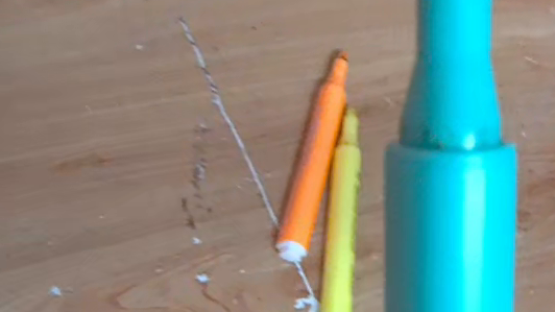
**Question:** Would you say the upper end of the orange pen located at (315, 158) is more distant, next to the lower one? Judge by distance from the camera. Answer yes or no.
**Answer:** Yes

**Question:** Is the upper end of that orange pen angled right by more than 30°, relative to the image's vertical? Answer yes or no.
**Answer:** No

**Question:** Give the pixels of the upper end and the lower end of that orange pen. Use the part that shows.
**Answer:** (343, 54) and (287, 261)

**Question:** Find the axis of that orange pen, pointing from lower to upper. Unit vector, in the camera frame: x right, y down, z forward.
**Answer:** [0.27, -0.84, 0.47]

